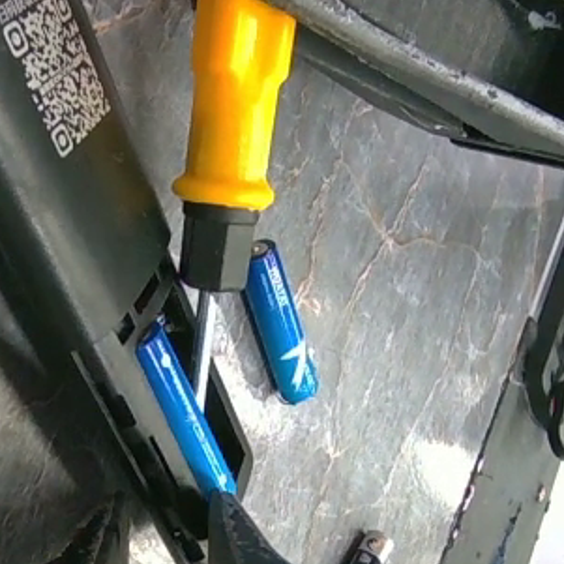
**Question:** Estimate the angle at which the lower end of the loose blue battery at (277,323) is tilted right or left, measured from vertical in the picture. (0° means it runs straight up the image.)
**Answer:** right by 15 degrees

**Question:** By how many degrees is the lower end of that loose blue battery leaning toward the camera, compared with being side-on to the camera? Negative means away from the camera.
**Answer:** -29

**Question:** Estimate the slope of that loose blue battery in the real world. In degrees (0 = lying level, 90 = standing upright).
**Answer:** 1 degree

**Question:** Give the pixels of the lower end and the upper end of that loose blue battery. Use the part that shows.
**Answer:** (299,403) and (254,242)

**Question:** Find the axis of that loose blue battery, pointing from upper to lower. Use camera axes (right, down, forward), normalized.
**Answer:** (0.24, 0.87, 0.43)

